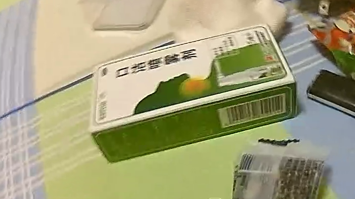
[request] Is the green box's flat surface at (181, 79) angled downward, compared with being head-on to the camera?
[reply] No
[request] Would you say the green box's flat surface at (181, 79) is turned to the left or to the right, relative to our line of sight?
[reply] Left
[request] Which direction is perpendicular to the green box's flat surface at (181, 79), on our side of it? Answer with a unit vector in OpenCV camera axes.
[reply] [-0.23, -0.66, -0.72]
